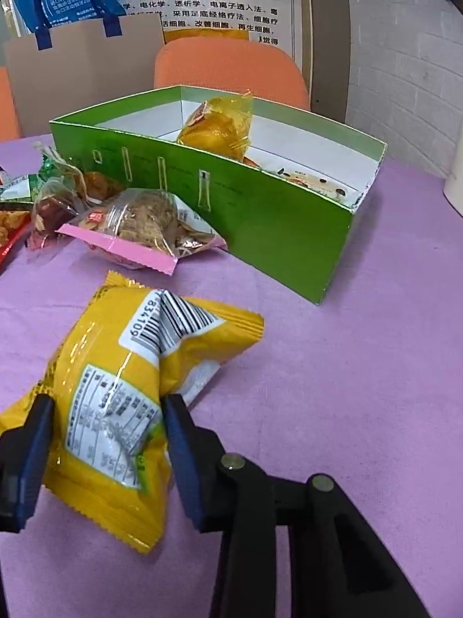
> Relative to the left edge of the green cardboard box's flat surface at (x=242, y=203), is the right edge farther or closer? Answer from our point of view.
Closer
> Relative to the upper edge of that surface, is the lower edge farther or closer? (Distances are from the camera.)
Farther
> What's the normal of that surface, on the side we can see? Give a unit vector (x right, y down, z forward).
(-0.57, 0.58, -0.58)
